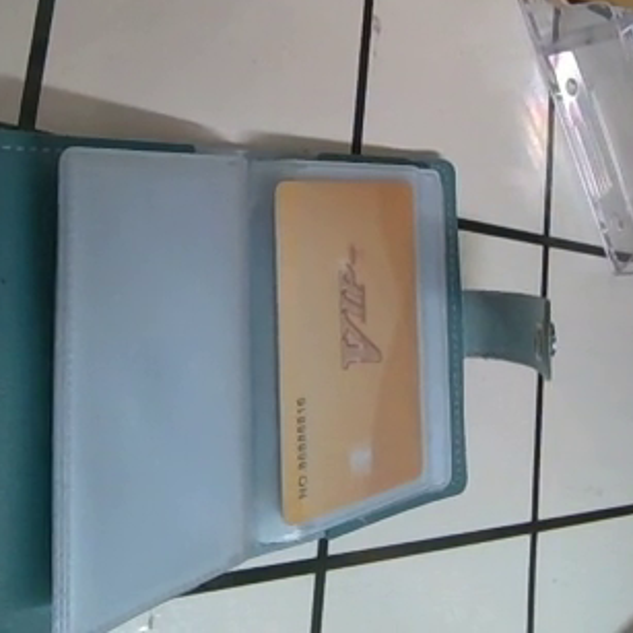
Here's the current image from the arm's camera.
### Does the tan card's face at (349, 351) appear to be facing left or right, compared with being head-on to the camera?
Right.

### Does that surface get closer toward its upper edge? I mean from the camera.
Yes.

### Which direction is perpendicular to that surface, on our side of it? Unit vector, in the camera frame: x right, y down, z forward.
(0.69, 0.07, -0.72)

